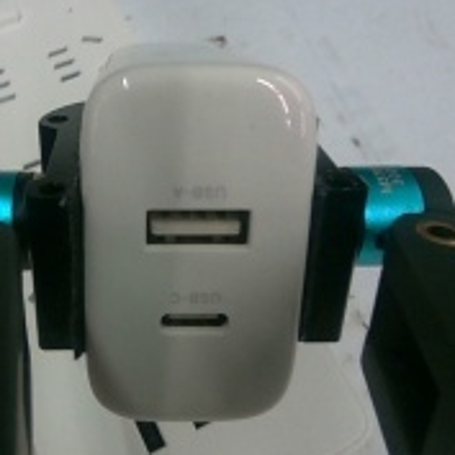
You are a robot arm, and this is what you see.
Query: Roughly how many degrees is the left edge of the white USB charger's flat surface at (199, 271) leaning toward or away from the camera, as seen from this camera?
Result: Toward by 6°
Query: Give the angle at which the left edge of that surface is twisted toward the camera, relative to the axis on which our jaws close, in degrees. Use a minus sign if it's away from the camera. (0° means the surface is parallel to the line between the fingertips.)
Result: -2
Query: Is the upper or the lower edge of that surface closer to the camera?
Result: Upper
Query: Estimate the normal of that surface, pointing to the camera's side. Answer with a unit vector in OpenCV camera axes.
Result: x=0.15, y=0.32, z=-0.94
